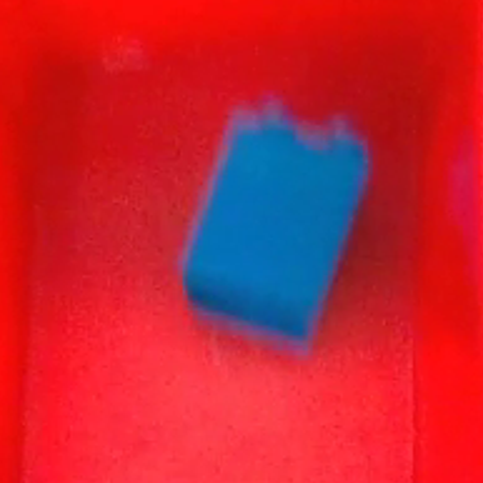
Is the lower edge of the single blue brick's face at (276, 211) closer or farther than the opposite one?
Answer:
closer
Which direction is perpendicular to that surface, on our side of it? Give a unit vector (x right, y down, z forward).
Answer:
x=-0.06, y=-0.31, z=-0.95
